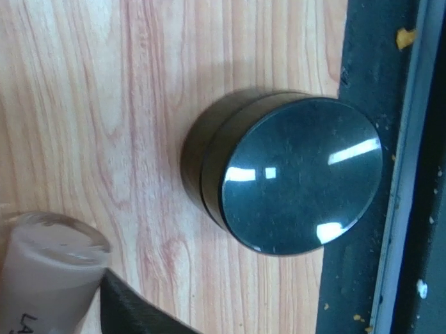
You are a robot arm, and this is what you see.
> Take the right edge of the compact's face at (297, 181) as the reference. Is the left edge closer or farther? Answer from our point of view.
Closer.
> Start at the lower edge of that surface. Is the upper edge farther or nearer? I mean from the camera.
Nearer.
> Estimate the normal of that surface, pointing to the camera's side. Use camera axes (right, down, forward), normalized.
(0.40, 0.23, -0.89)
